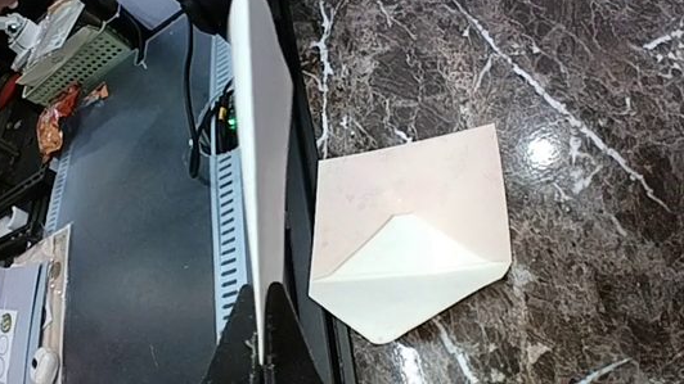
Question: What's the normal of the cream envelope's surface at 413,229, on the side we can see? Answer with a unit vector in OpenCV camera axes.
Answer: x=-0.45, y=-0.37, z=-0.82

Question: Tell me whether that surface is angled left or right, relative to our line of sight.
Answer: left

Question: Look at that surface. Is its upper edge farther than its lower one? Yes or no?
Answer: yes

